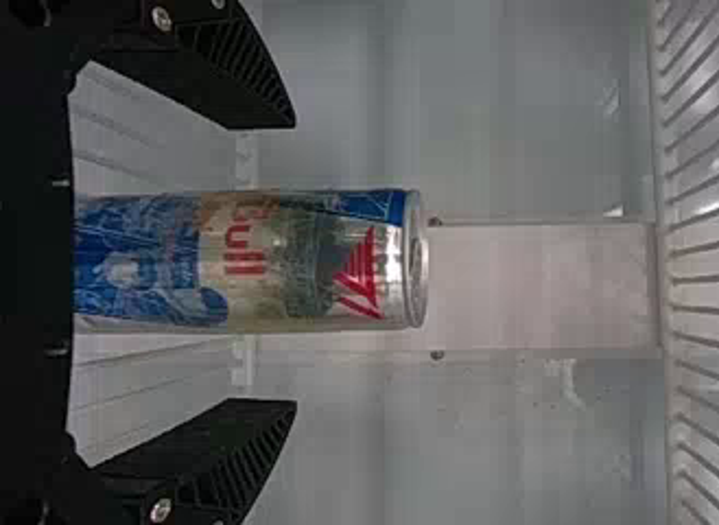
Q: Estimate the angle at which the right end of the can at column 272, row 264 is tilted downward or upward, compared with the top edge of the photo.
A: 0 degrees
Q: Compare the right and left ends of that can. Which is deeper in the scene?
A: left
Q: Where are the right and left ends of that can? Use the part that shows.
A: column 427, row 263 and column 74, row 265
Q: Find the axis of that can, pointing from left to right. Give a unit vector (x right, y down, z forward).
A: [0.97, 0.00, -0.24]
